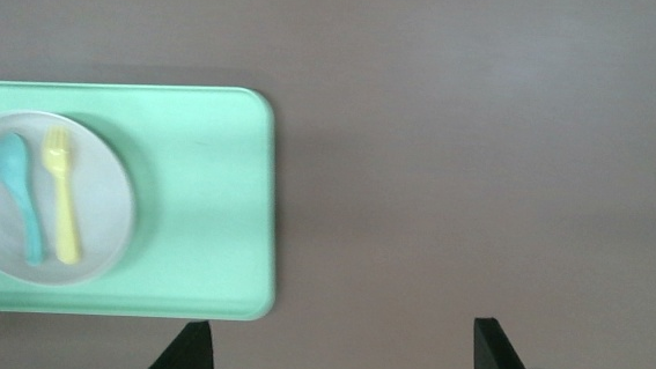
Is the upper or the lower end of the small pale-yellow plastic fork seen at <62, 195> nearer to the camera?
the upper end
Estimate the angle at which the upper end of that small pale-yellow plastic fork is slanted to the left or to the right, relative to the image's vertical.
8 degrees to the left
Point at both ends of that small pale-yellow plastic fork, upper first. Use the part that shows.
<53, 126> and <71, 264>
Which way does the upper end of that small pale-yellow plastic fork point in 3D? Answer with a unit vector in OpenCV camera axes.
[-0.04, -0.98, -0.20]
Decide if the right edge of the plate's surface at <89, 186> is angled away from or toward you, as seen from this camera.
toward me
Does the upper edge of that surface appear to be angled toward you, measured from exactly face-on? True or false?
true
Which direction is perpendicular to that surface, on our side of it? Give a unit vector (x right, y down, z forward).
[-0.07, 0.22, -0.97]
